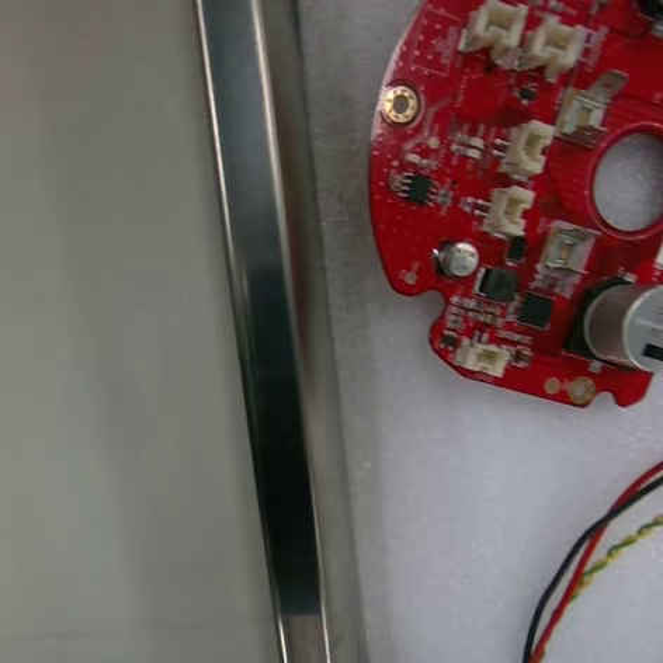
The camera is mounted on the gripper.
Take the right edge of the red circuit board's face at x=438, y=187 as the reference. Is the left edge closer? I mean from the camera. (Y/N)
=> Y
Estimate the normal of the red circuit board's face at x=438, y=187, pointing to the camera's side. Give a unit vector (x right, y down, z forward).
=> x=0.09, y=0.10, z=-0.99
